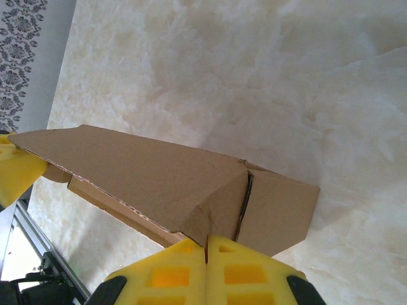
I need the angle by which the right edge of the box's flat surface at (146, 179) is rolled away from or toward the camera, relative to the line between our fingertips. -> toward the camera by 1°
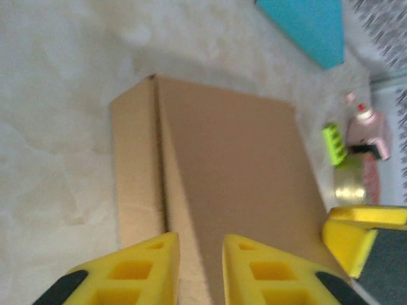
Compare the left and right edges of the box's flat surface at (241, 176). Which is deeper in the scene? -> the right edge
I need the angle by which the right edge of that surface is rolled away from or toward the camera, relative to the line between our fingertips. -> away from the camera by 38°
